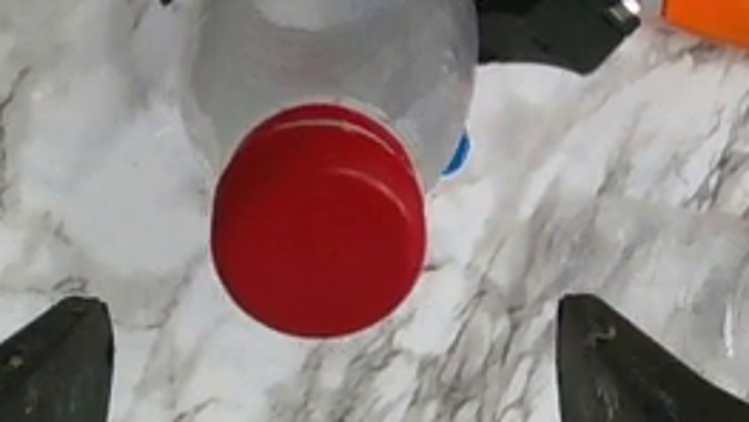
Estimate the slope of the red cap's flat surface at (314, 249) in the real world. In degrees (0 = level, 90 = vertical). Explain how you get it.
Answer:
Normal (right, down, forward): [0.08, 0.45, -0.89]
Up: [0.48, 0.14, -0.86]
Result: 29 deg
